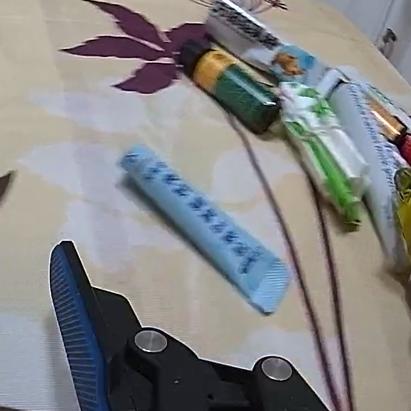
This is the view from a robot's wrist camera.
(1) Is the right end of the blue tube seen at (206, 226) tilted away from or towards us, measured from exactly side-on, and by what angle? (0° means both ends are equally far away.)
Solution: 2° away
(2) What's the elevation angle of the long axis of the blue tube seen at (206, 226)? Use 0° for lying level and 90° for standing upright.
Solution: 7°
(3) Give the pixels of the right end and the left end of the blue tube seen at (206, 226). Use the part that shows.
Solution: (283, 299) and (123, 154)
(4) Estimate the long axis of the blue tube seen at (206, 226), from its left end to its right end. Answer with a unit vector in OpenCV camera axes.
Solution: [0.76, 0.64, 0.01]
